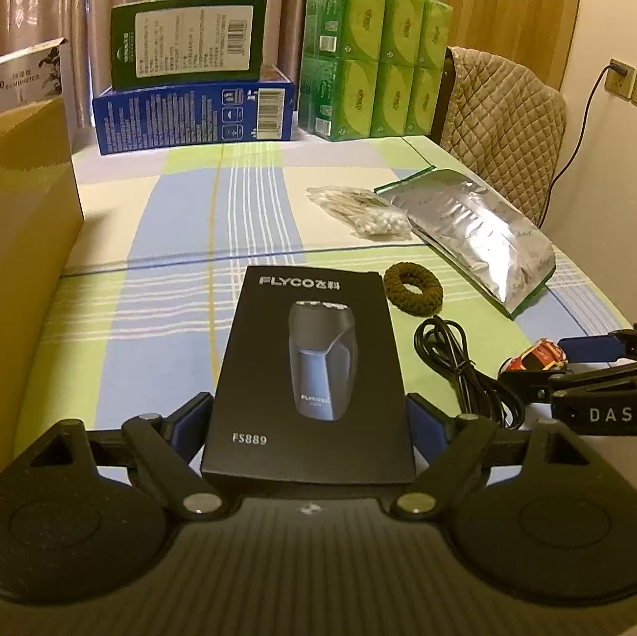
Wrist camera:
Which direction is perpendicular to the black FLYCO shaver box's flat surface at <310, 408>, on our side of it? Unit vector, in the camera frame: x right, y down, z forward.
[0.03, -0.64, -0.77]

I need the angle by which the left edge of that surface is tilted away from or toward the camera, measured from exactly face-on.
1 degree toward the camera

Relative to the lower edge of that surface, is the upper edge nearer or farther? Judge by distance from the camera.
Farther

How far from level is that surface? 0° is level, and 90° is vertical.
6 degrees

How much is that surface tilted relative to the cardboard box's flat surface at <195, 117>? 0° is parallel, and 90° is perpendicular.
86 degrees

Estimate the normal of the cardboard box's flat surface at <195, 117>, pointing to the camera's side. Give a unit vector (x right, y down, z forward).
[0.24, 0.71, -0.67]

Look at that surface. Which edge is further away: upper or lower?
The lower edge

